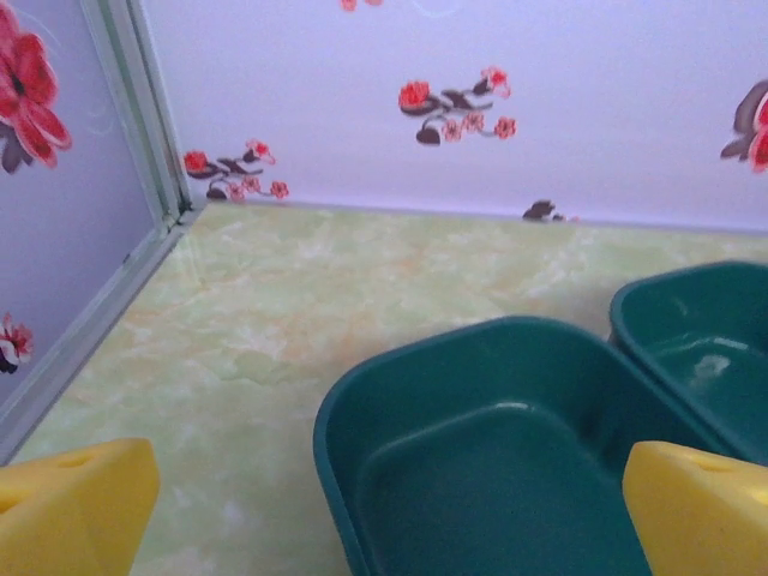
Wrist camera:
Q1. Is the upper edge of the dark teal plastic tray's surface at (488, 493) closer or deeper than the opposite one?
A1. deeper

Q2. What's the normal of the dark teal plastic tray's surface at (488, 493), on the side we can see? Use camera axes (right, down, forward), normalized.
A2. (0.02, -0.75, -0.66)

